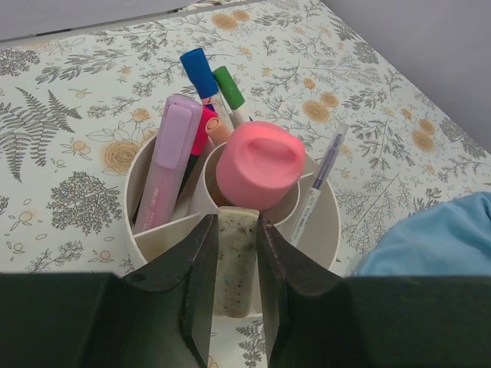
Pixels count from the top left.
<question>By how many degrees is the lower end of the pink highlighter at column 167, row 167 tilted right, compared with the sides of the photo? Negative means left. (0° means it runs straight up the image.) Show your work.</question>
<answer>Ends: lower column 147, row 236; upper column 188, row 98
Result: -17</answer>
